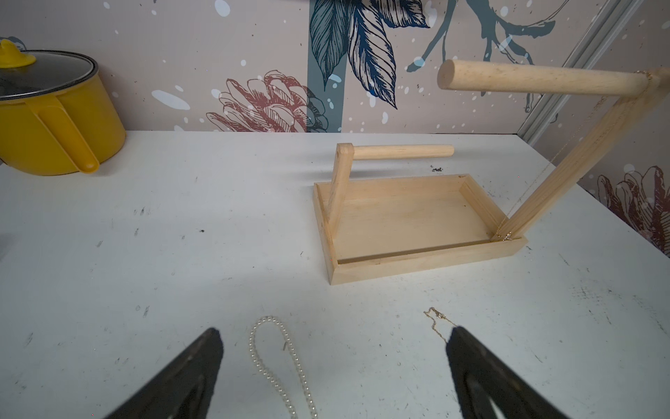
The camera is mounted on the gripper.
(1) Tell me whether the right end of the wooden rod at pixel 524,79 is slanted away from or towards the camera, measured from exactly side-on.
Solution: away
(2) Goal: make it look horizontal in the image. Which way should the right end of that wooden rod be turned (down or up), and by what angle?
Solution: turn it up by 4 degrees
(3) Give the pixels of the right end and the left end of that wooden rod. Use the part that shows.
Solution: 646,86 and 438,74
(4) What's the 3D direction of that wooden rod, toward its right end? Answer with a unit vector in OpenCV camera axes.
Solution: (0.97, -0.08, 0.24)
